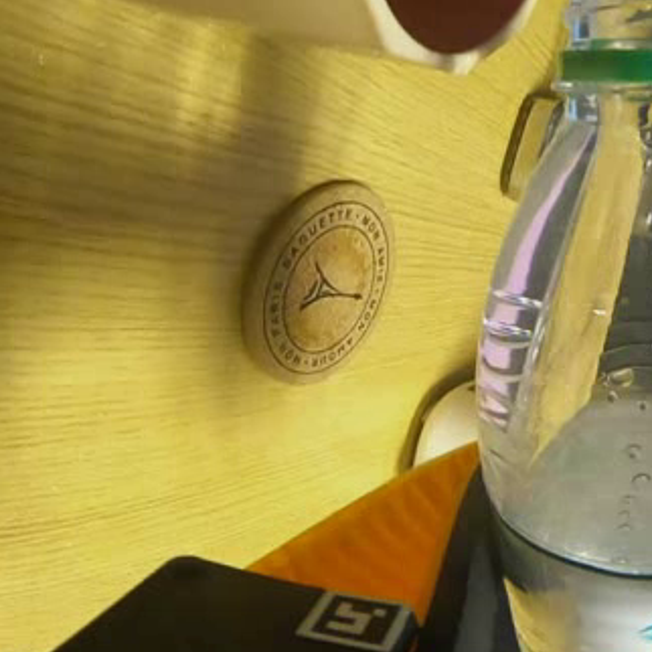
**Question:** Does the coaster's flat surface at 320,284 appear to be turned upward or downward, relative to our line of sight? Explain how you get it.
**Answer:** Normal (right, down, forward): (0.73, 0.23, -0.64)
Result: down

